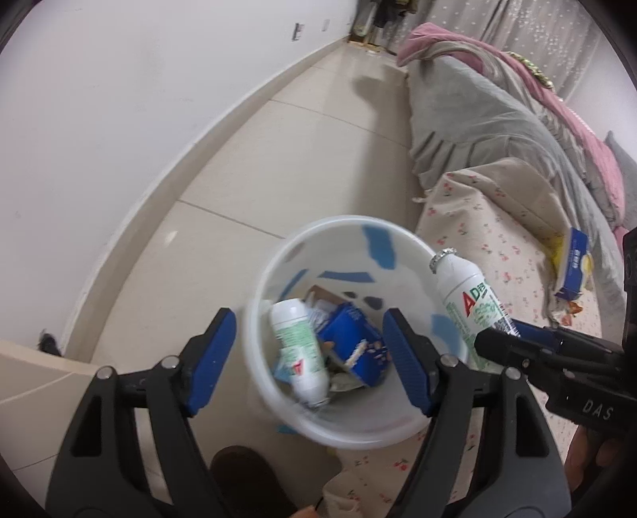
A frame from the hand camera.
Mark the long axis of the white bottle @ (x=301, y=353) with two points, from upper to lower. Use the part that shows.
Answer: (x=283, y=300) and (x=320, y=405)
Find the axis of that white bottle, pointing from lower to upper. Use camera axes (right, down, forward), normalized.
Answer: [-0.34, -0.90, 0.28]
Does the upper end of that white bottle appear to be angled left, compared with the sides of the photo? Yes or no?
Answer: yes
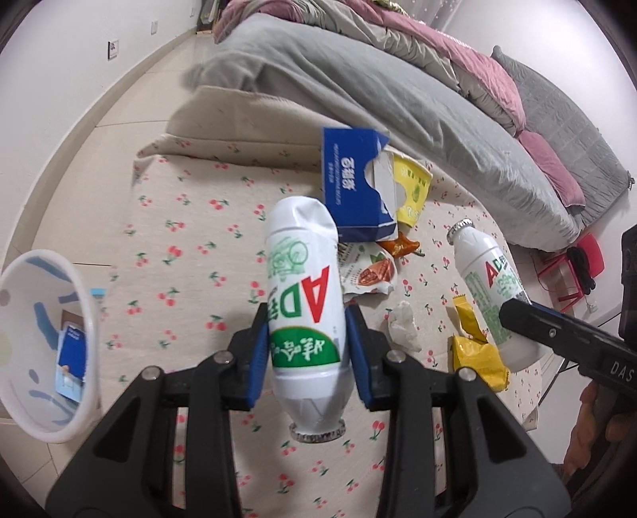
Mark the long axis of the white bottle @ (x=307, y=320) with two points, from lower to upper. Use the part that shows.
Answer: (x=318, y=442) and (x=298, y=196)
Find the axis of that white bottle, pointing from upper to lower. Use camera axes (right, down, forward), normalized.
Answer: [0.09, 0.95, -0.30]
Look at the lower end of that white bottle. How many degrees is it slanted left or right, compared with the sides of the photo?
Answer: right by 5°
